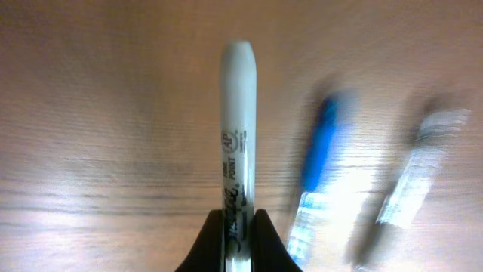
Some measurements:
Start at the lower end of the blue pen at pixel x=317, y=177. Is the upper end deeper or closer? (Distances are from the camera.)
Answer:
Closer
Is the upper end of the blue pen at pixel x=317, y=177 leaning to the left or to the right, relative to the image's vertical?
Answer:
To the right
